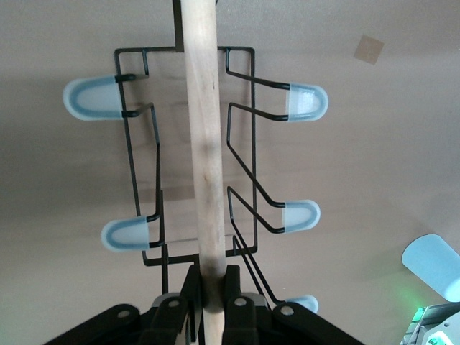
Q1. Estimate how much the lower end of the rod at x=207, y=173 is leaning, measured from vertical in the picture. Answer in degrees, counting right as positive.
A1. 3

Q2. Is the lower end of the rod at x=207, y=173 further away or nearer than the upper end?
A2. Further away

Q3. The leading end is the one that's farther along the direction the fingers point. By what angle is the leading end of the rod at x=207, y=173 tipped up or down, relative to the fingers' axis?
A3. 76° down

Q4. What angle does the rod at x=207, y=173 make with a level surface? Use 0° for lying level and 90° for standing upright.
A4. 8°

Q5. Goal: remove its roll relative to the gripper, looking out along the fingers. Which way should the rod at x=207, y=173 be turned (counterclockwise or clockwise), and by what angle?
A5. 0°

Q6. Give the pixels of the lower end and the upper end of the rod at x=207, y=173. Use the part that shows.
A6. x=215, y=344 and x=199, y=0

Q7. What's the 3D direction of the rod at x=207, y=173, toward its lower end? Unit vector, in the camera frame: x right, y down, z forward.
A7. [0.02, 0.95, 0.32]

